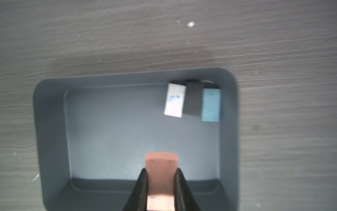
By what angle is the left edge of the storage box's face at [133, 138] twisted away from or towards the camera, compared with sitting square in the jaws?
5 deg away from the camera

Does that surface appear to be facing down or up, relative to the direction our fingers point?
Up

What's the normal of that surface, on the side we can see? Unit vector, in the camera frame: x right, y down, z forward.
[-0.05, 0.05, -1.00]

